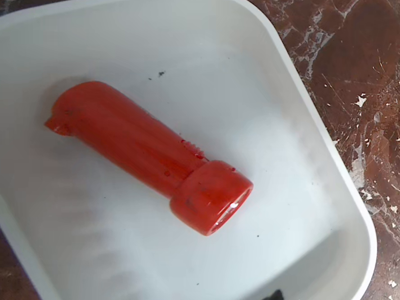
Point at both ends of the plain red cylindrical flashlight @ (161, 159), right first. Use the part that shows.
(235, 211) and (64, 92)
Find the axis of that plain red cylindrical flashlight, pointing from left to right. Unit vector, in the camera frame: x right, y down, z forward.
x=0.72, y=0.62, z=-0.31
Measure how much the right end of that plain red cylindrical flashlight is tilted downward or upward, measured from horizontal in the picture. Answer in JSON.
{"direction": "down", "degrees": 35}
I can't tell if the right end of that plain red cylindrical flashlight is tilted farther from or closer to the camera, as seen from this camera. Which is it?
closer
